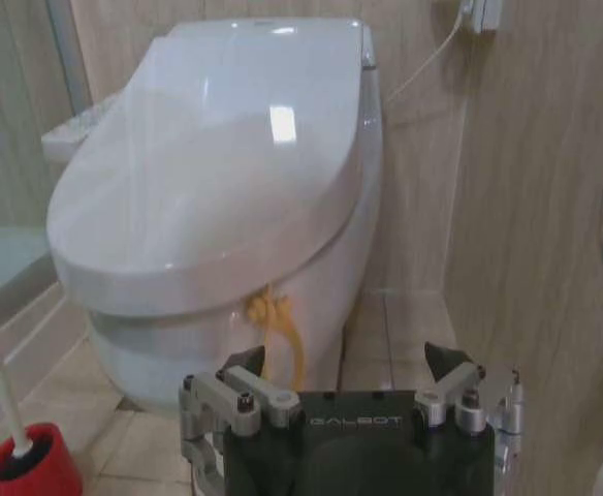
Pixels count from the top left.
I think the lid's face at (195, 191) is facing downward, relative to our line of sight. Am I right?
Nope
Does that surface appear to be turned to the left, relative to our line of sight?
Yep
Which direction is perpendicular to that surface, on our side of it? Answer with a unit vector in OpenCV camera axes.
x=-0.11, y=-0.79, z=-0.61
